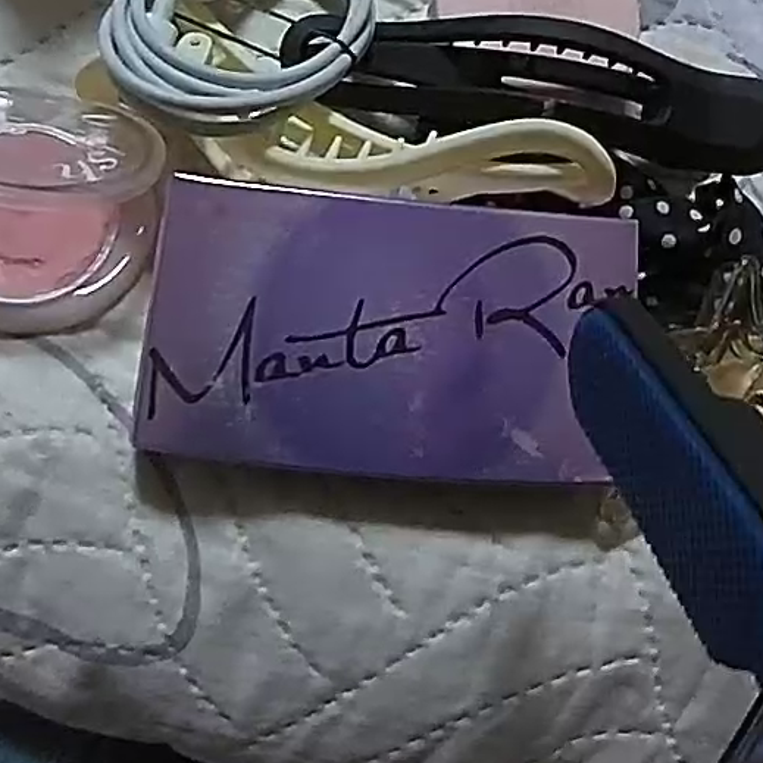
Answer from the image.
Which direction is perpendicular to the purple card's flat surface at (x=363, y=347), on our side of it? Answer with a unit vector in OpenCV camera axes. [0.12, -0.04, -0.99]
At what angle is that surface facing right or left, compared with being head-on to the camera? Right by 6 degrees
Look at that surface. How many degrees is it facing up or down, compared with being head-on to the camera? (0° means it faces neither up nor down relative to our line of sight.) Up by 5 degrees
